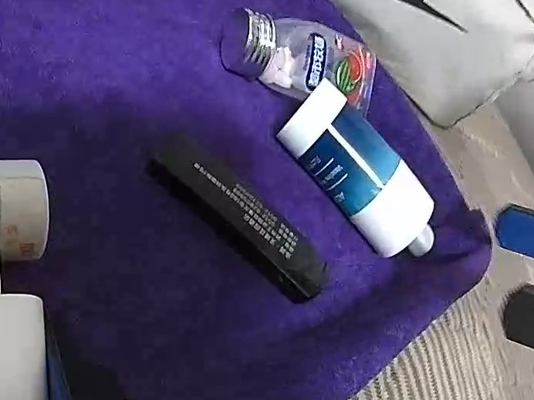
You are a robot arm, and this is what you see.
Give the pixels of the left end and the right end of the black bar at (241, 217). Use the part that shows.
(159, 145) and (318, 293)
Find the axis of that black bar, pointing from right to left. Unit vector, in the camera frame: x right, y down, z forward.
(-0.74, -0.65, -0.19)
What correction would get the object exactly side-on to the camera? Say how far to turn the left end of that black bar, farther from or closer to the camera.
Turn it farther from the camera by 10 degrees
